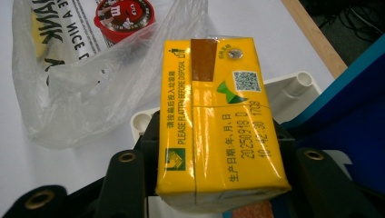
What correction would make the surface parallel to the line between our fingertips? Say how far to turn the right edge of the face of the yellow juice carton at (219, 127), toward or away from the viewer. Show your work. Normal (right, down, forward): (-0.03, -0.42, -0.91)
Line between the fingertips: (1.00, 0.01, 0.01)
Result: turn it away from the viewer by 2°
